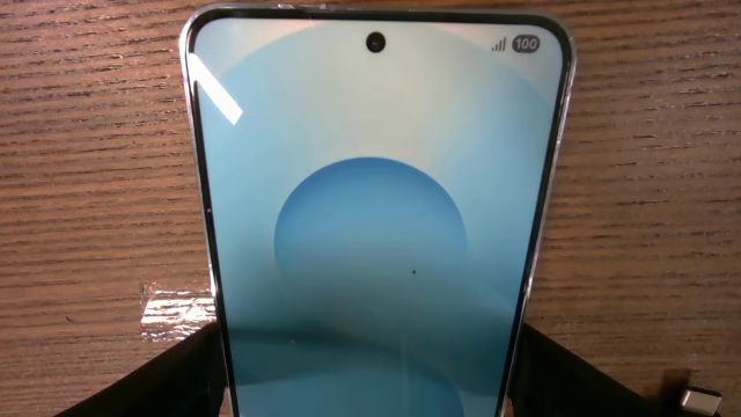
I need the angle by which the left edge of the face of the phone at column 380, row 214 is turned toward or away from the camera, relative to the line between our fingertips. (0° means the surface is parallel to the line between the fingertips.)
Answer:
0 deg
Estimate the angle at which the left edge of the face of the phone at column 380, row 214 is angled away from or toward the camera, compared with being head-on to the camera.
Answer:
Toward by 2 deg
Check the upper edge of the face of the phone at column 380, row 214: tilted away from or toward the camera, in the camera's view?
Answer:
Toward
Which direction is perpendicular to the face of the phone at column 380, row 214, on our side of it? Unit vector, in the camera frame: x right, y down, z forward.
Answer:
[0.00, 0.31, -0.95]
